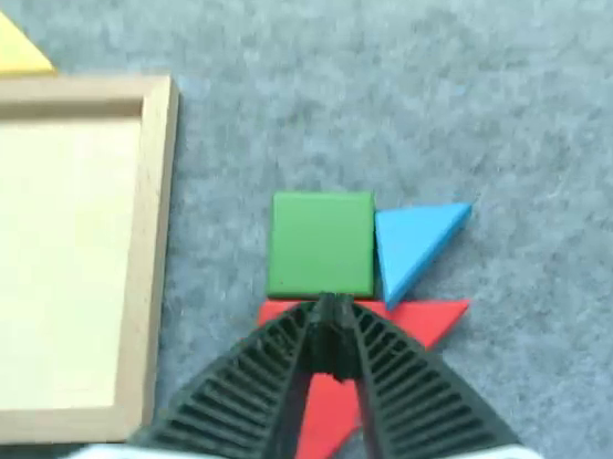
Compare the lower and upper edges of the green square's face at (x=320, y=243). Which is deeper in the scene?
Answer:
The upper edge
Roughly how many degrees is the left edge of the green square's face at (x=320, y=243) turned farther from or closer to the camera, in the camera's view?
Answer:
Farther from the camera by 6°
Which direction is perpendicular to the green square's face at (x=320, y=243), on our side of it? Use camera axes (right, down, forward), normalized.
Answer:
(-0.13, -0.22, -0.97)
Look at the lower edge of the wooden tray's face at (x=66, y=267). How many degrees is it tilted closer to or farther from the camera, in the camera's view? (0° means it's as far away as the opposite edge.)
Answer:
Closer to the camera by 10°
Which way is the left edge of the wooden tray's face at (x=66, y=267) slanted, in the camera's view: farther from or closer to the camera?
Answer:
Farther from the camera
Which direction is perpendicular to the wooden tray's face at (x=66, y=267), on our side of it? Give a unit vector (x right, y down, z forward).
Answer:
(-0.11, -0.21, -0.97)
